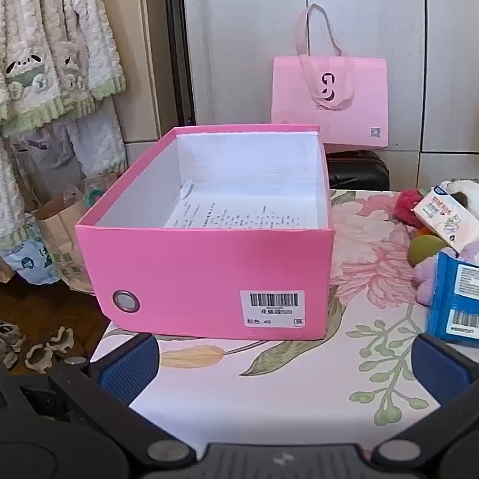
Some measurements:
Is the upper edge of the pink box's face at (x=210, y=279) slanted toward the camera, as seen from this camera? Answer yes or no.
Yes.

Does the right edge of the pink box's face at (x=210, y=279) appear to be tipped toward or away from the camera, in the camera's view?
Toward the camera.

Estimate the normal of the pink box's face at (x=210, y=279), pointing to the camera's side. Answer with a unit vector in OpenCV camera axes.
x=-0.14, y=0.53, z=-0.84

